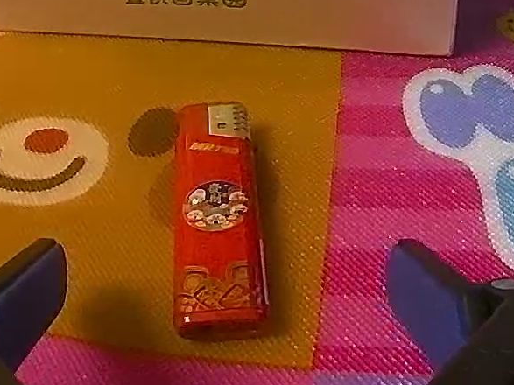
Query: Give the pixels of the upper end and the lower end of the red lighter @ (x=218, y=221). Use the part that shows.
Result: (x=217, y=102) and (x=220, y=339)
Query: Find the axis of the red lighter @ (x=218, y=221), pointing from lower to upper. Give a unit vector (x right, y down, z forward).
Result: x=-0.05, y=-0.74, z=0.67
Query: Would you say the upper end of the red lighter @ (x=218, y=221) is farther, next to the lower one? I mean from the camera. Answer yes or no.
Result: Yes
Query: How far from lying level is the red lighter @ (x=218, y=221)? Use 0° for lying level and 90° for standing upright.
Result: 1°
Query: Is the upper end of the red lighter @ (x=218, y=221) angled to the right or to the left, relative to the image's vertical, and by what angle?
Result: Left by 1°
